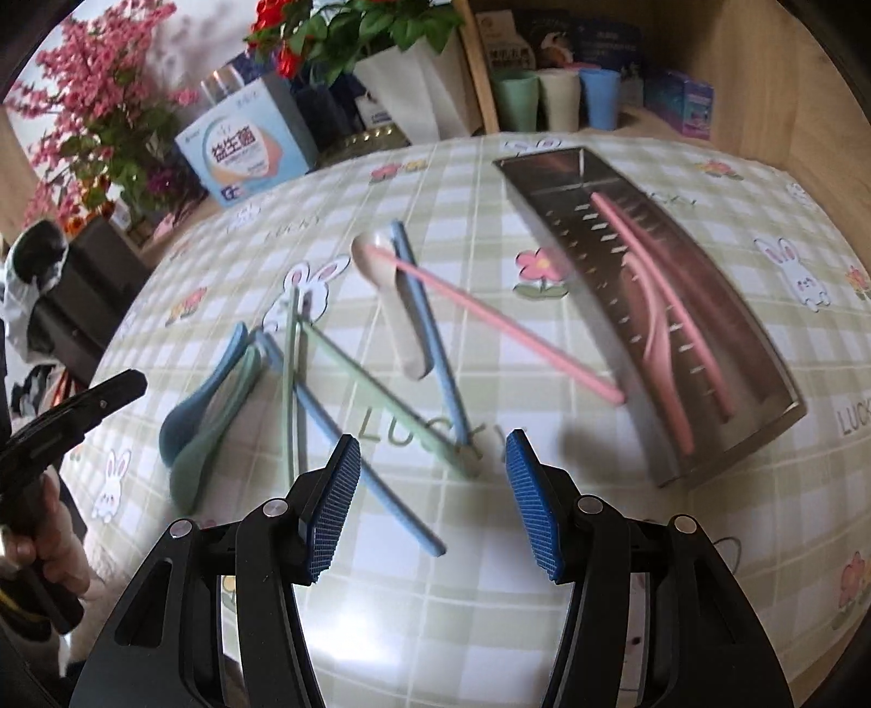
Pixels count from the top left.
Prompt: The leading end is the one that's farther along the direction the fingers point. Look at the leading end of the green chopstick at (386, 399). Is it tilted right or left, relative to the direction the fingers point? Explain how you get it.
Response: Ends: left (300, 319); right (475, 476)
Axis, right to left (right, down, forward): (-0.70, -0.48, 0.53)
Fingers: (-0.02, -0.23, 0.97)
Result: left

